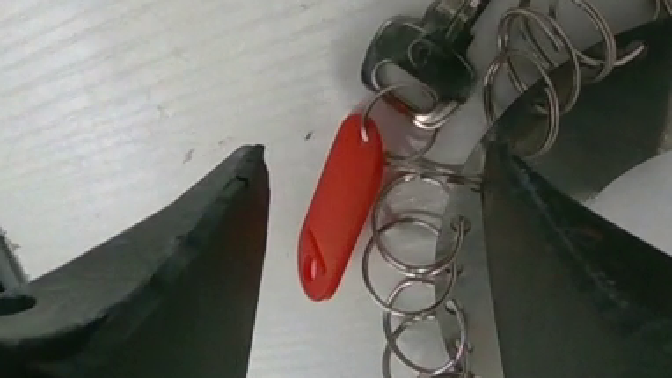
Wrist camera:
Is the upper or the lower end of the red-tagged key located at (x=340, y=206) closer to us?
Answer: Upper.
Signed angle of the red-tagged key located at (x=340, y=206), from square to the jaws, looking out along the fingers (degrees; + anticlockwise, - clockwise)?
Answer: -24
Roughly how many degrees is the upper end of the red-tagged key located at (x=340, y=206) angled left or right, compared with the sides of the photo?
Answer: 20 deg right.
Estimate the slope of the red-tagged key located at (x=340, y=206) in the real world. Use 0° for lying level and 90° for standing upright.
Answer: 11 deg.
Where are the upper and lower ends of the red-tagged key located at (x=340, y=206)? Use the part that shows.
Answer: (x=373, y=118) and (x=306, y=297)
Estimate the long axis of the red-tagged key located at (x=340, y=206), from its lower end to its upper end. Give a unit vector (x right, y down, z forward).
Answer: [0.32, -0.87, -0.39]
